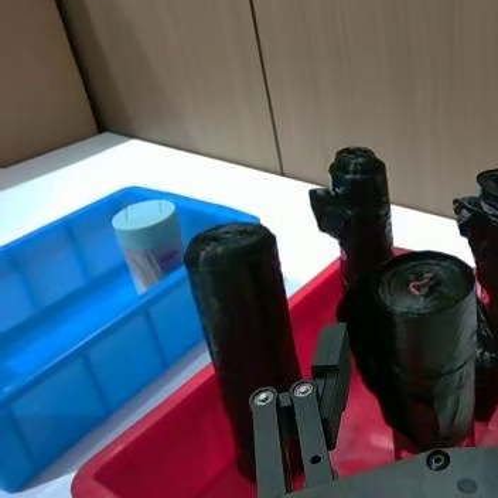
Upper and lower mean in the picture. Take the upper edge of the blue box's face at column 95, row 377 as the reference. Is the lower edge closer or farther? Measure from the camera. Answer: Farther
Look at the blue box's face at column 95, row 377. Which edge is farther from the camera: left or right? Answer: Right
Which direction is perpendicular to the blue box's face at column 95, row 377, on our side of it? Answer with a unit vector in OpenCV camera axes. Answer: (0.73, 0.26, -0.63)
